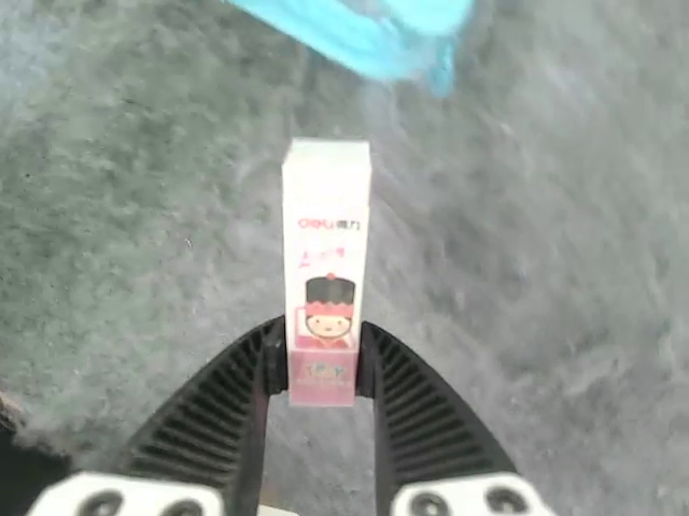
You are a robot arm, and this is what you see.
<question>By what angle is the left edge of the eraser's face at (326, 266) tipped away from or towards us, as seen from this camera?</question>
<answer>away from us by 5°</answer>
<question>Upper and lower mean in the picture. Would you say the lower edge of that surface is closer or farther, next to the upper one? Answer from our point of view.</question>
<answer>farther</answer>
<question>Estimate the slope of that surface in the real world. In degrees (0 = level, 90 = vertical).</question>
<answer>22°</answer>
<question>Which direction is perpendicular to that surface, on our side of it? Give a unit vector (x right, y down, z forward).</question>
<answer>[-0.04, 0.49, -0.87]</answer>
